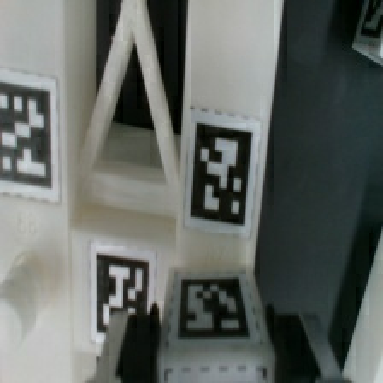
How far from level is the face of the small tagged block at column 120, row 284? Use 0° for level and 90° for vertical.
2 degrees

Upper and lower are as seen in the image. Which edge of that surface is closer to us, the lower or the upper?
Upper

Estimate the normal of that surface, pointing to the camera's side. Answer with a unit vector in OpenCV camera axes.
x=-0.02, y=0.31, z=-0.95

